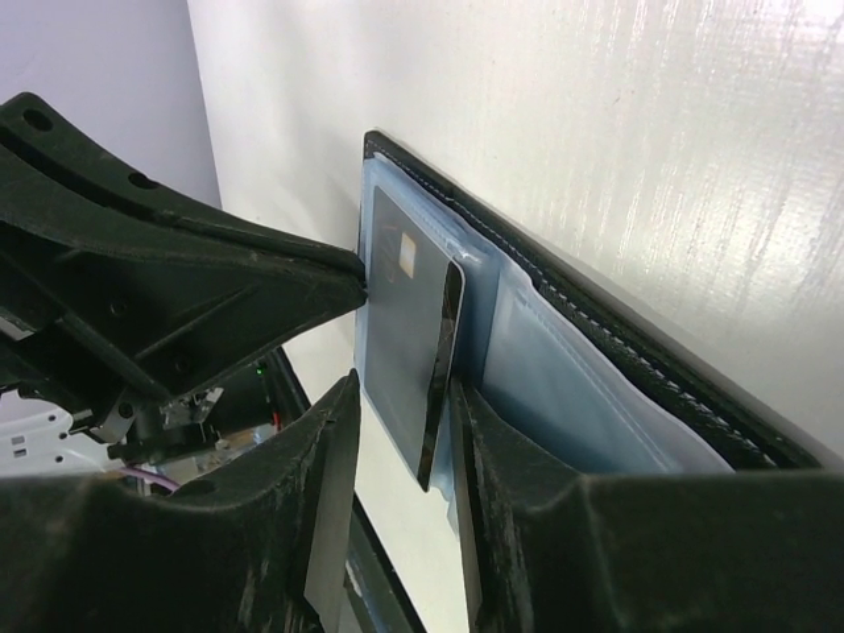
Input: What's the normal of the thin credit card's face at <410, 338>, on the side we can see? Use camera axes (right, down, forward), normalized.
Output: [-0.89, 0.17, -0.43]
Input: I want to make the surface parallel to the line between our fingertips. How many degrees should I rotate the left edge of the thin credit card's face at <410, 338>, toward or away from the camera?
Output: turn it toward the camera by 62°
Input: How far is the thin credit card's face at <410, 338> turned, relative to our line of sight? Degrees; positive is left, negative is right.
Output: 66
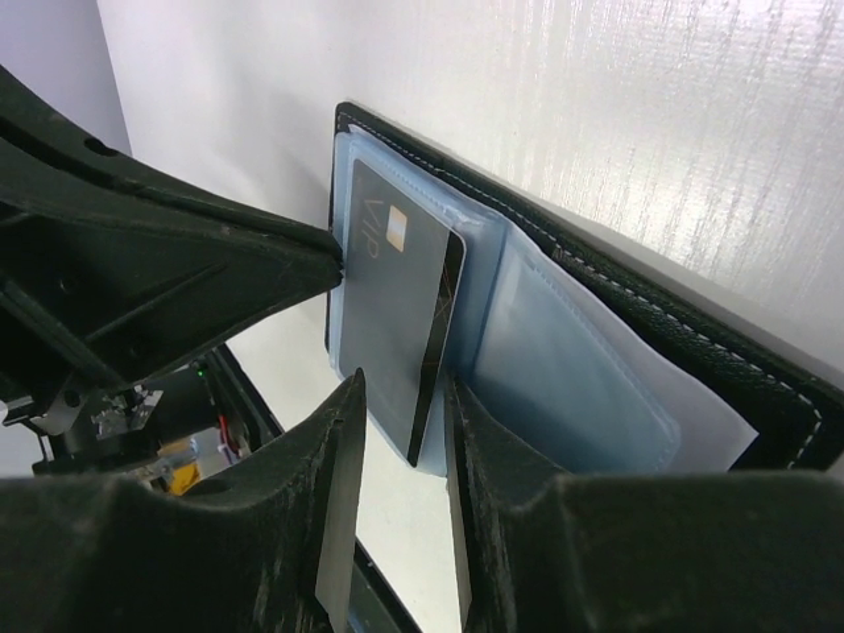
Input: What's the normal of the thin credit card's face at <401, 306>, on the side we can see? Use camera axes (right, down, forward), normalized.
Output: [-0.82, 0.22, -0.53]
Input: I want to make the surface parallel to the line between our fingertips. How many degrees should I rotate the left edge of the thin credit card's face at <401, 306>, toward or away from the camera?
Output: turn it toward the camera by 55°
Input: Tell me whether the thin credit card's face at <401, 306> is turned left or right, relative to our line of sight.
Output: left
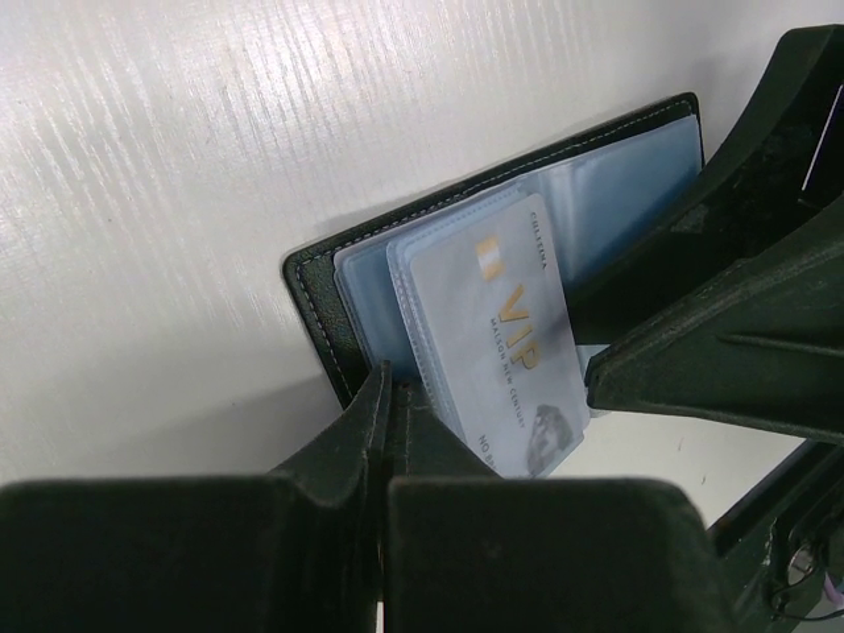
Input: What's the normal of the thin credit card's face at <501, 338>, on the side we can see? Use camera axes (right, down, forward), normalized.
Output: [0.55, 0.13, -0.83]
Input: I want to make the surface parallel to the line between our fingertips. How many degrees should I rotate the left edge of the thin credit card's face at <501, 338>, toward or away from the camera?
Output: turn it away from the camera by 34°
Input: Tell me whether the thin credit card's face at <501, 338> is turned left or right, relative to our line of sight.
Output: right
